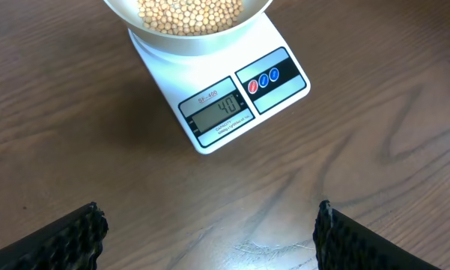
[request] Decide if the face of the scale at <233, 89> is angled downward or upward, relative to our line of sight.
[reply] Up.
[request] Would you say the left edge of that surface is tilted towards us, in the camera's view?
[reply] Yes.
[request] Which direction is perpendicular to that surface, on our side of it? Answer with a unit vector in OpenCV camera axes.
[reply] (0.16, -0.09, -0.98)
